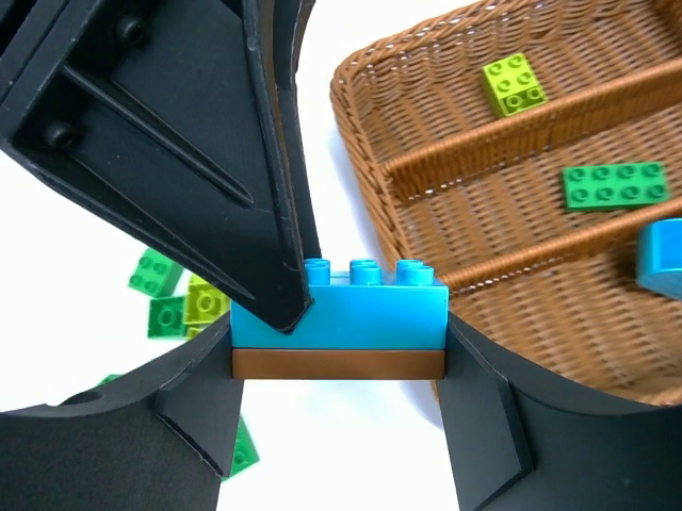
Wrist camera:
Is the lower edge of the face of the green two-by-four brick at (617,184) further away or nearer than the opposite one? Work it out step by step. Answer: Normal (right, down, forward): x=-0.22, y=-0.28, z=-0.93
Result: nearer
